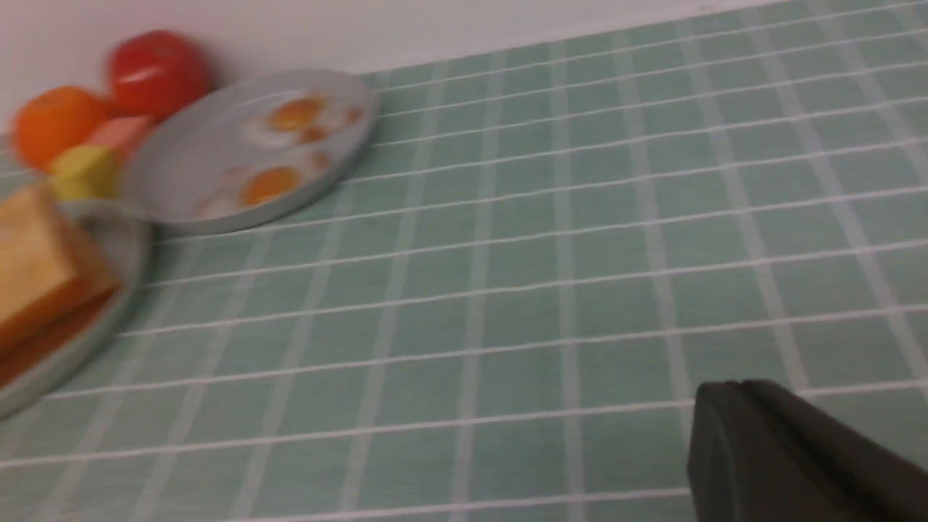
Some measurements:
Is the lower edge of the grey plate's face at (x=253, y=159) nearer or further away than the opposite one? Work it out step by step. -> Normal (right, down, forward): [-0.22, -0.70, -0.68]
Result: Nearer.
